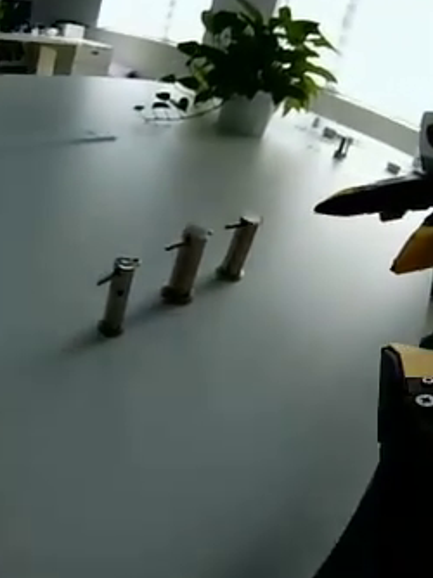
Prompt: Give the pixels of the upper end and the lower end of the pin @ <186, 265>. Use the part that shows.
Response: <197, 226> and <175, 304>

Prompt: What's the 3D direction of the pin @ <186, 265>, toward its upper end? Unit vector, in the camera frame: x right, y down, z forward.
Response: x=0.27, y=-0.76, z=-0.60

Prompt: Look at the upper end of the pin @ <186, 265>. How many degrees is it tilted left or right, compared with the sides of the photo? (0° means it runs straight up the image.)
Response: Right by 16°.

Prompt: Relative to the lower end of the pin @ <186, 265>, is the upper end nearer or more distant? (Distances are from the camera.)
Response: Nearer.

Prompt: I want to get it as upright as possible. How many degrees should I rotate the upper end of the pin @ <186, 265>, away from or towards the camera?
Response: Turn it away from the camera by 1°.

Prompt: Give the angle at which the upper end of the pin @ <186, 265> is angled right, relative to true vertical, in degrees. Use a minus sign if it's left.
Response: -1

